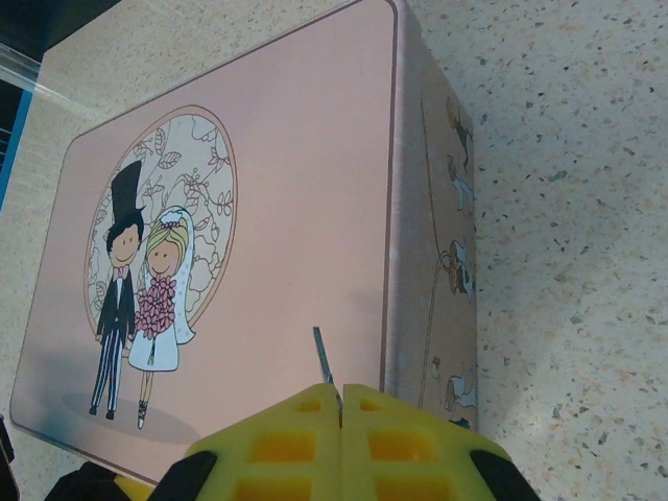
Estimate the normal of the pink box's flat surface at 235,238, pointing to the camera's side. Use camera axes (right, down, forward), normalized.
x=-0.56, y=-0.20, z=-0.80
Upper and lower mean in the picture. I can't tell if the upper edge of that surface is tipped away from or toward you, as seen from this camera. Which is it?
Away from me
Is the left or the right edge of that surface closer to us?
The right edge
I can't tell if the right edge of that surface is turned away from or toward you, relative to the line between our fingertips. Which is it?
Toward me
